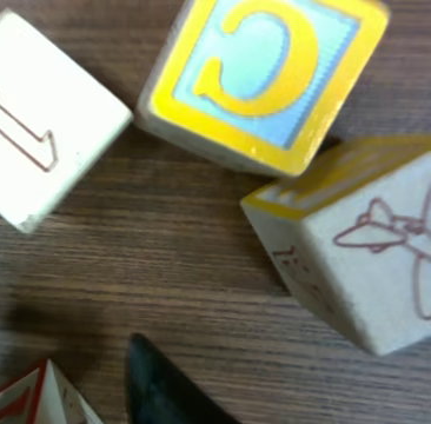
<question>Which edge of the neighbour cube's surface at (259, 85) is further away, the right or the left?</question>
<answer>right</answer>
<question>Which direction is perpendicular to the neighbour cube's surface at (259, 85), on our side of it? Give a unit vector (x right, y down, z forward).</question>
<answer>x=0.28, y=0.14, z=-0.95</answer>
